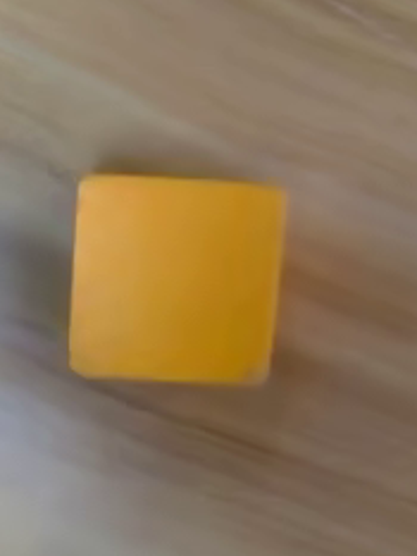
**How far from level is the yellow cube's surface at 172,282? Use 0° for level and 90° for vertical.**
4°

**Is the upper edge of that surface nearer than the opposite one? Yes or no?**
yes

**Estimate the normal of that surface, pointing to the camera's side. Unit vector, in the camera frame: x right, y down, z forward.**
x=0.02, y=0.17, z=-0.98

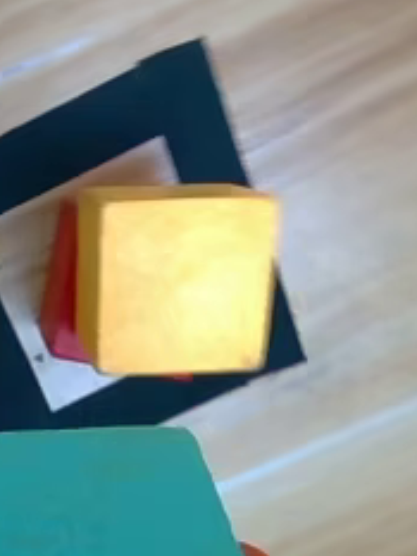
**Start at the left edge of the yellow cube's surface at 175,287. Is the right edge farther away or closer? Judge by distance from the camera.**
farther away

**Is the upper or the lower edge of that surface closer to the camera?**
the upper edge

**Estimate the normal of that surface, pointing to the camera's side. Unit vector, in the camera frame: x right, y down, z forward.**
x=0.23, y=0.16, z=-0.96

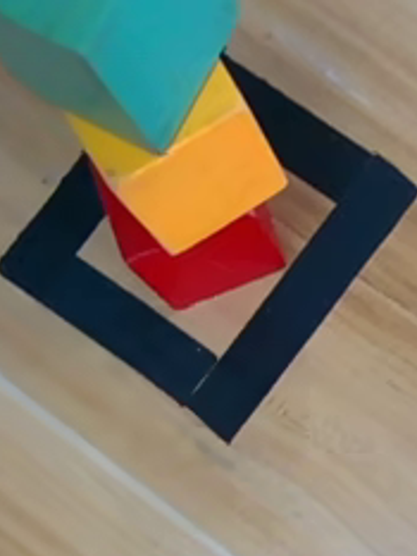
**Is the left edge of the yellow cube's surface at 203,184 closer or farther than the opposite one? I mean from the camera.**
closer

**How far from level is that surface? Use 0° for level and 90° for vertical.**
85°

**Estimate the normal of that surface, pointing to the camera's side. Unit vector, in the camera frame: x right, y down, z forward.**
x=0.37, y=0.76, z=-0.53

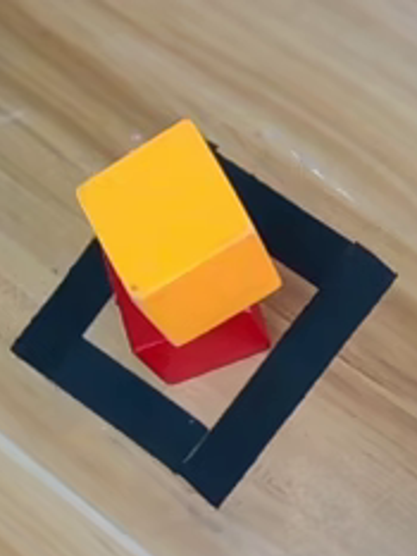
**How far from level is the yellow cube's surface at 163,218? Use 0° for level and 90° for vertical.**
0°

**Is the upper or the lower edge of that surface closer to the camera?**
the lower edge

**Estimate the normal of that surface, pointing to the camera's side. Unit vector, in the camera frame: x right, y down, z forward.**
x=-0.26, y=-0.37, z=-0.89

